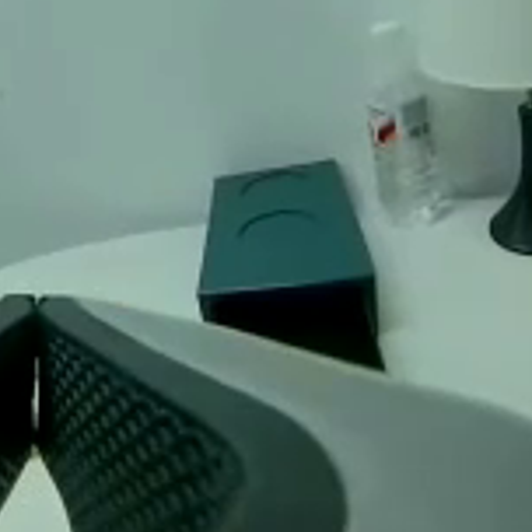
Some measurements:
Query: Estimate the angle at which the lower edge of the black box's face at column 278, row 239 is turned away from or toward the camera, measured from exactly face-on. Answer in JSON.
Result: {"direction": "toward", "degrees": 58}
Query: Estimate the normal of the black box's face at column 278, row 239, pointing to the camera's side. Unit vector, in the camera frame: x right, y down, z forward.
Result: [-0.14, -0.82, -0.56]
